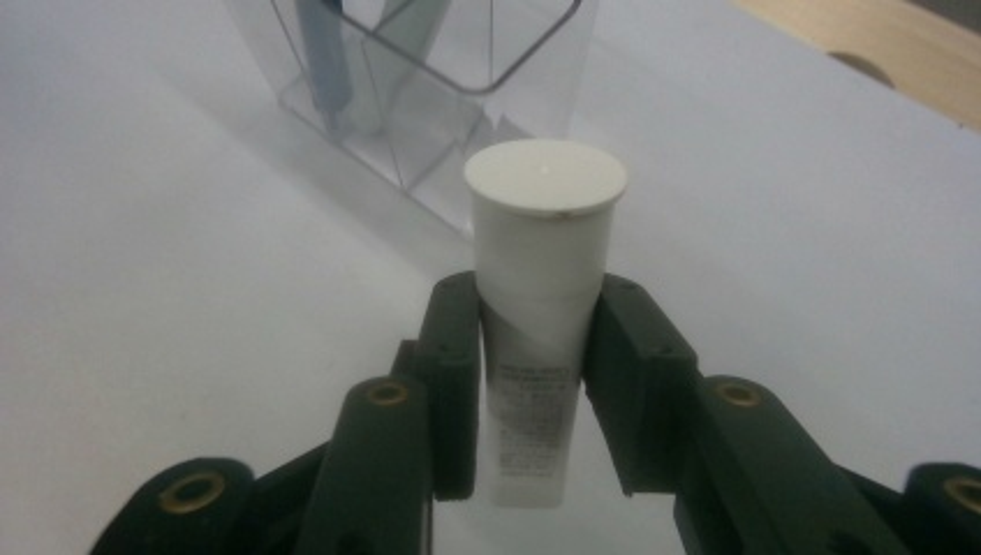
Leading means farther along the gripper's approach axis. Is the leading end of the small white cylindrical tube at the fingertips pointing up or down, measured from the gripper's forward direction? down
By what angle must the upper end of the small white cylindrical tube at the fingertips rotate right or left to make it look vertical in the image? turn it left by 3°
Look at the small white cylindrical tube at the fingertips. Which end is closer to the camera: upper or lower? the upper end
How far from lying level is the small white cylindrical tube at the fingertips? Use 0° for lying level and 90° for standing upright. 61°
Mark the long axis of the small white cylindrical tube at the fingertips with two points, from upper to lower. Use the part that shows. (547, 140) and (527, 508)
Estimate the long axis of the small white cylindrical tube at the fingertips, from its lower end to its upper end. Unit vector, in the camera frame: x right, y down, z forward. [-0.02, -0.79, -0.62]
